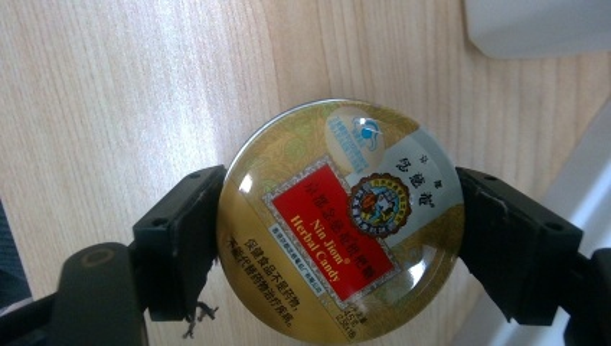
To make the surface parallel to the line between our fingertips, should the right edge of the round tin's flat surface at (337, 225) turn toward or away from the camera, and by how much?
Turn it 2° toward the camera
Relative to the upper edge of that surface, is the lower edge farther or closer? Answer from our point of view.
Farther
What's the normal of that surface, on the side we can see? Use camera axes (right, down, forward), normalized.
x=0.04, y=0.12, z=-0.99
